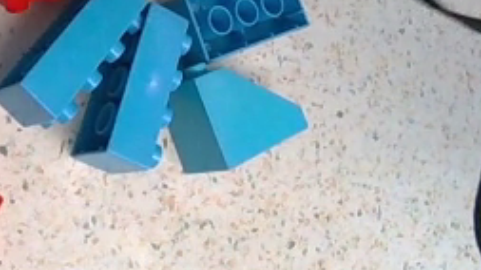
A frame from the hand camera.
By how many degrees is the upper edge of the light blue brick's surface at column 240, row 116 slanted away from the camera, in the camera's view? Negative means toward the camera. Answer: 7
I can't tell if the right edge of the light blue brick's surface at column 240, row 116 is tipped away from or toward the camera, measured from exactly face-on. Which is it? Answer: away from the camera
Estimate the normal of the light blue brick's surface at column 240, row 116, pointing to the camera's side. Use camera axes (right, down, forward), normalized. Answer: (0.61, -0.08, -0.79)
